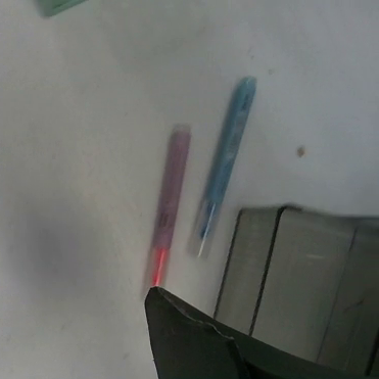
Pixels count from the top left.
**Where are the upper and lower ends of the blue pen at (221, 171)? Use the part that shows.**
(249, 76) and (195, 255)

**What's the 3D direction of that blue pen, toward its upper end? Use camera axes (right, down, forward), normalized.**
[0.26, -0.96, 0.08]

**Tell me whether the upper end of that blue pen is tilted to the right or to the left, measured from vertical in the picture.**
Right

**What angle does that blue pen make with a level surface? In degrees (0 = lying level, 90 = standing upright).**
2 degrees

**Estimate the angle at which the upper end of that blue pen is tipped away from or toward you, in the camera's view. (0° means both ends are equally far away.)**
8 degrees away

